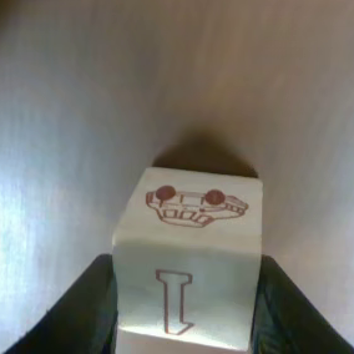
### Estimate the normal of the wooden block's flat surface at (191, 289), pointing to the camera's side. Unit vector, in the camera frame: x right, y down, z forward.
(-0.13, 0.41, -0.90)

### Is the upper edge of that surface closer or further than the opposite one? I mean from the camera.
closer

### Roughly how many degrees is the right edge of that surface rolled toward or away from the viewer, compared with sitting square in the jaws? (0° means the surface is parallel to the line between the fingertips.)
6 degrees toward

